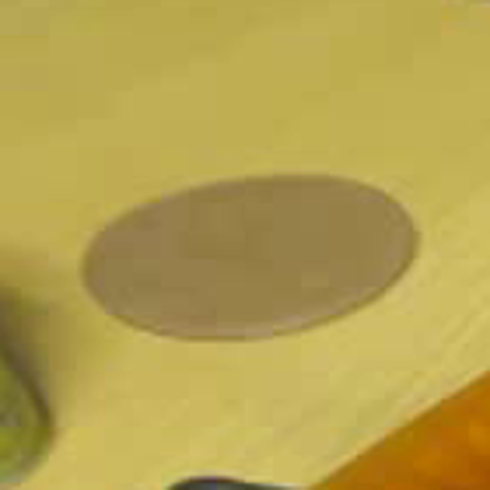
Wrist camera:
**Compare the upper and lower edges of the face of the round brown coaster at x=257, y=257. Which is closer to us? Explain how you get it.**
Normal (right, down, forward): [-0.28, -0.79, -0.54]
Result: the lower edge

